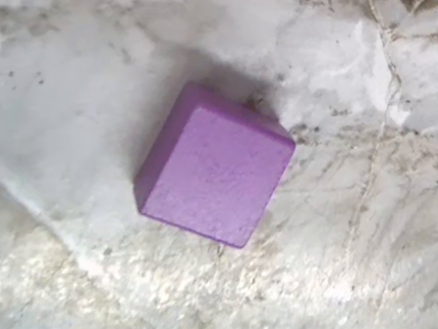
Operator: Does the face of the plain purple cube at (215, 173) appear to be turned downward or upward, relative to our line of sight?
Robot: Down.
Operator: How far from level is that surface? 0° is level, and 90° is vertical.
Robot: 0 deg.
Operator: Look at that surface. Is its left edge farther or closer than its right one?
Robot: Closer.
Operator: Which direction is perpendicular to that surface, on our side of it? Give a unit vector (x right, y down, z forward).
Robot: (0.21, 0.41, -0.89)
